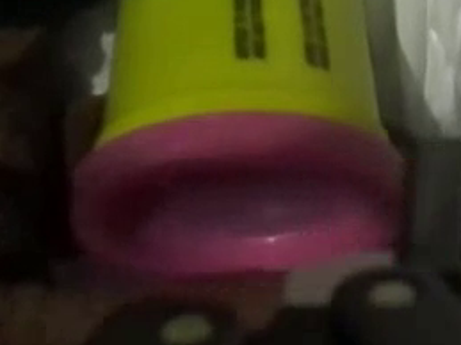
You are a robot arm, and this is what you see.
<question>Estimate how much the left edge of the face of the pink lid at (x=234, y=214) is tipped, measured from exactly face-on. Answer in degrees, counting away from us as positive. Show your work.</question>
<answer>Normal (right, down, forward): [0.02, 0.82, -0.58]
Result: -2</answer>
